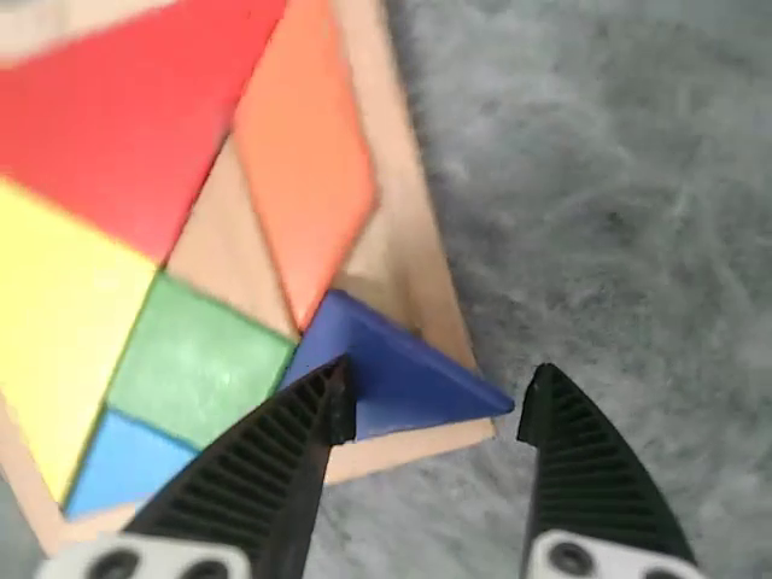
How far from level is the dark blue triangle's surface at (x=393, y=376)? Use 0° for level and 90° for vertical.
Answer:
12 deg
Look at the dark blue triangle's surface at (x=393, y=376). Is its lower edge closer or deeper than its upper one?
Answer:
deeper
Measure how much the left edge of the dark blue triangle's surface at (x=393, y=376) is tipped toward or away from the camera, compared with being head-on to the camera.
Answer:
16 deg away
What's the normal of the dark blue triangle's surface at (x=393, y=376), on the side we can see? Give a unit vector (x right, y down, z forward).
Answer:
(-0.26, 0.29, -0.92)
